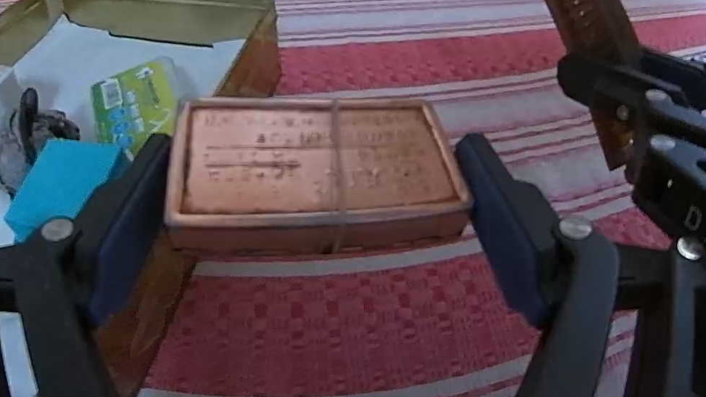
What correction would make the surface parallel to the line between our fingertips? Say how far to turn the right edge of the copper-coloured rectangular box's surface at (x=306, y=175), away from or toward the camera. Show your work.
Normal (right, down, forward): x=0.15, y=-0.54, z=-0.83
Line between the fingertips: x=1.00, y=-0.02, z=0.10
Result: turn it toward the camera by 4°
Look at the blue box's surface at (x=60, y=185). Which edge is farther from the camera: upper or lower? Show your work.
Normal (right, down, forward): x=0.01, y=-0.59, z=-0.81
Result: the upper edge
